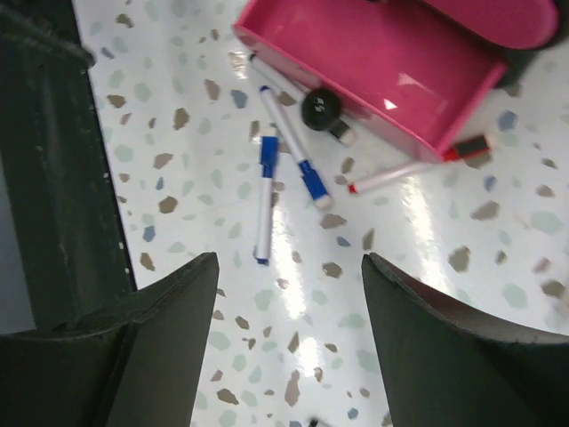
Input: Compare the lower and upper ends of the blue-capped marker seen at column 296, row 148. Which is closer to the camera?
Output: The lower end.
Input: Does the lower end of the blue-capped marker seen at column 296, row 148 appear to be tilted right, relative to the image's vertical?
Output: Yes.
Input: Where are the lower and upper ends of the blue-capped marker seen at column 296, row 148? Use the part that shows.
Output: column 327, row 207 and column 262, row 86
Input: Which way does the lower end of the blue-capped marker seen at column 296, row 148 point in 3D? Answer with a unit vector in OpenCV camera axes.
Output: x=0.44, y=0.87, z=-0.21
